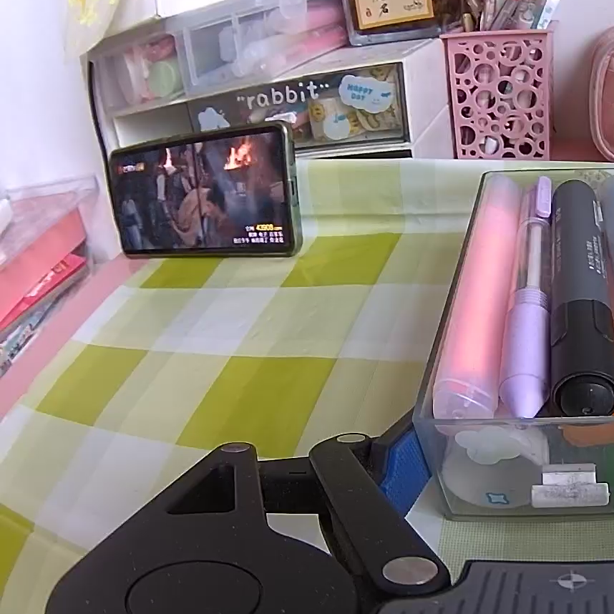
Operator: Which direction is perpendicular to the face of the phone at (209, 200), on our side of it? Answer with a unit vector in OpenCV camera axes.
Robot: [-0.48, 0.35, -0.80]
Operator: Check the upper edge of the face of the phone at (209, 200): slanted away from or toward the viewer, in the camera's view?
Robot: toward
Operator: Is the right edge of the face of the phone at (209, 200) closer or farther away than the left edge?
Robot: closer
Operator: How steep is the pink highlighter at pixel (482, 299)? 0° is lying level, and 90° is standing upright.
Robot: 2 deg
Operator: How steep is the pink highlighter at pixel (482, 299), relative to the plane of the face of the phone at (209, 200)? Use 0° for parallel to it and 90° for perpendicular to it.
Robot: 74 deg
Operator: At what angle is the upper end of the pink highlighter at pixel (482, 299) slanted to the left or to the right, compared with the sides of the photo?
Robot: 11 deg right
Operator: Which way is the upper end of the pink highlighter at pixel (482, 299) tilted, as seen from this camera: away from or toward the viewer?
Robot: away
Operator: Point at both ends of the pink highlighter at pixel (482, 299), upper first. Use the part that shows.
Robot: (508, 176) and (459, 422)
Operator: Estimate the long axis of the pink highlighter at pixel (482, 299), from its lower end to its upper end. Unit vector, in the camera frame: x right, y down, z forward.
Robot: [0.37, -0.60, 0.71]
